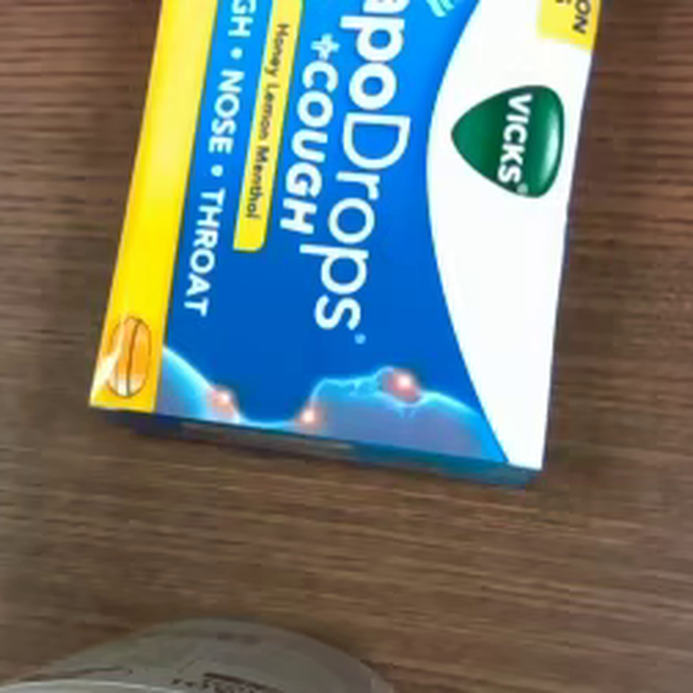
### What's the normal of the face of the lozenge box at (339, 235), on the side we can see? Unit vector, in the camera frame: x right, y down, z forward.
(-0.02, -0.19, -0.98)

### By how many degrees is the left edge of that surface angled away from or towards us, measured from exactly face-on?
Away from us by 2°

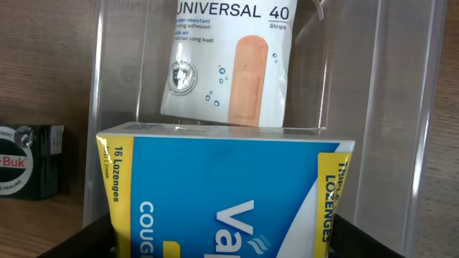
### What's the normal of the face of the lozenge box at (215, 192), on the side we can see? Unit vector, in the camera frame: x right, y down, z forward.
(0.04, 0.09, -1.00)

